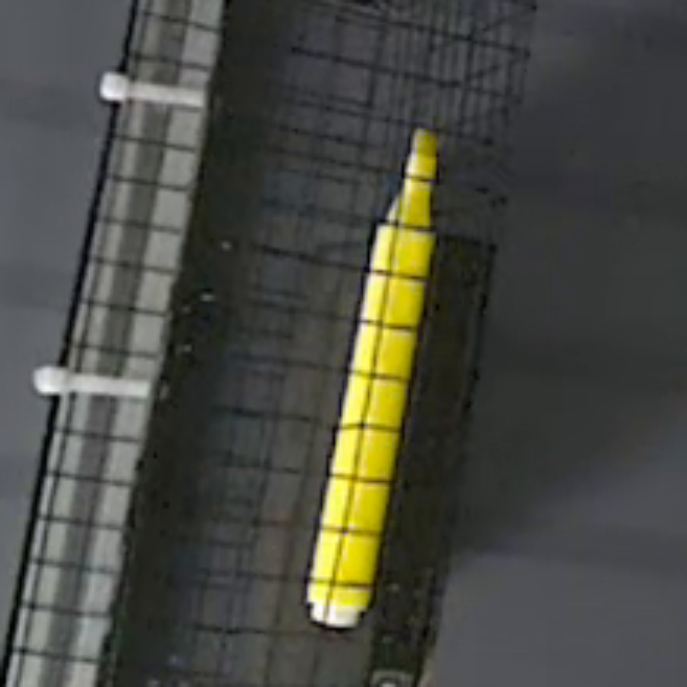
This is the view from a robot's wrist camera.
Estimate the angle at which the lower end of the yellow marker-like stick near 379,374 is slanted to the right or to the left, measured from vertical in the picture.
11 deg left
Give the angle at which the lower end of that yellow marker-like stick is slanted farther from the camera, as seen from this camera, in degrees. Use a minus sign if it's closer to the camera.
-4
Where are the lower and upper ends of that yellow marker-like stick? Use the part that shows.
332,626 and 425,132
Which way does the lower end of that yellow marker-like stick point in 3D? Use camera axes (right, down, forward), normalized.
x=-0.18, y=0.98, z=-0.08
